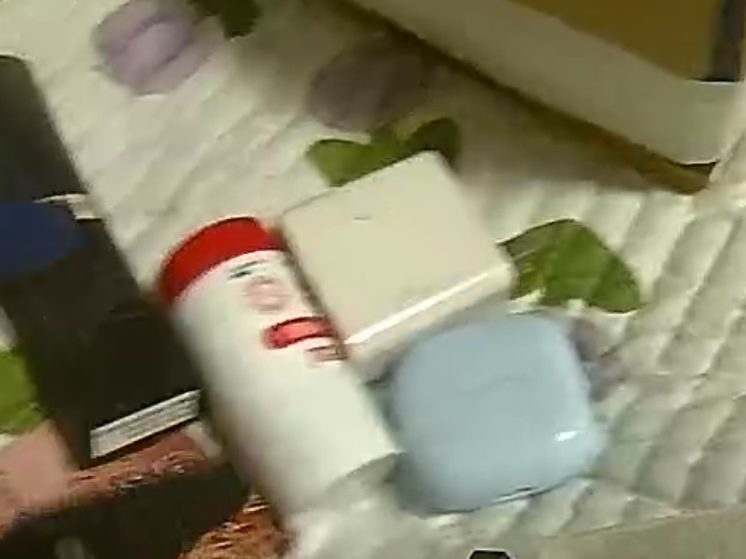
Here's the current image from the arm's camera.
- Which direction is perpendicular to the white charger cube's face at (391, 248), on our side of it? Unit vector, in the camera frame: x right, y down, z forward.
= x=0.01, y=-0.49, z=-0.87
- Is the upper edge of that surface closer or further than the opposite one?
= Further
